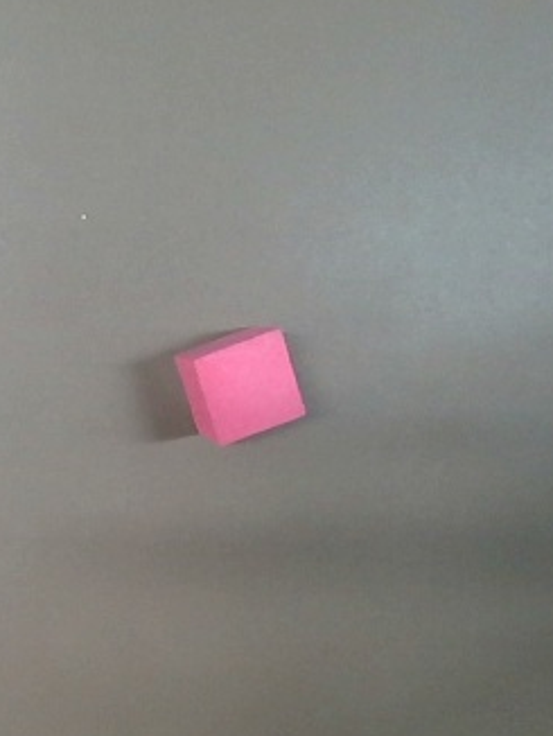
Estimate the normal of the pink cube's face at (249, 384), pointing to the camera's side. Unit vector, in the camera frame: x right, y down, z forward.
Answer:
x=0.30, y=0.07, z=-0.95
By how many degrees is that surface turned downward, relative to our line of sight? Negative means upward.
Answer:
5
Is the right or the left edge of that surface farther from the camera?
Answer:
right
